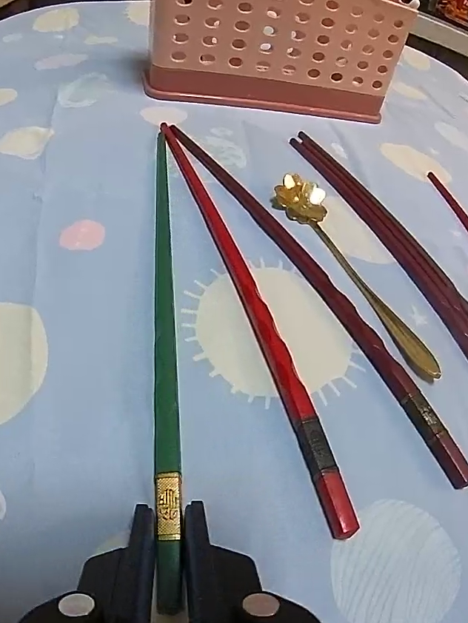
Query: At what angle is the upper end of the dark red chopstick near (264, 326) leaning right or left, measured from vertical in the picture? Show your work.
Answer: Ends: upper (162, 124); lower (348, 537)
Result: 24° left
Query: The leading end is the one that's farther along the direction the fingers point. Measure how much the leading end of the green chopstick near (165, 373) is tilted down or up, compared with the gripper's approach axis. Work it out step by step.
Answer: Ends: upper (160, 132); lower (170, 614)
Axis, lower to upper (right, down, forward): [-0.10, -0.76, 0.64]
Fingers: [-0.15, -0.08, 0.99]
Result: 45° up
